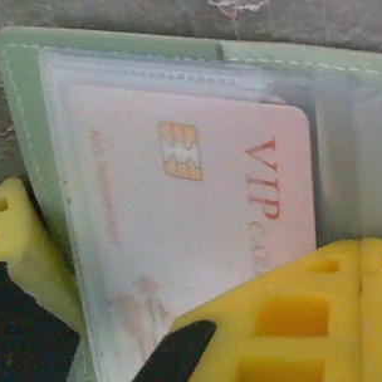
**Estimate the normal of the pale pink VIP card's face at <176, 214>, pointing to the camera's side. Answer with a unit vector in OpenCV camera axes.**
x=-0.61, y=0.41, z=-0.68

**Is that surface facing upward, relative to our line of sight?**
No.

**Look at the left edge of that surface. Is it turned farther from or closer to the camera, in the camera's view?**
Farther from the camera.

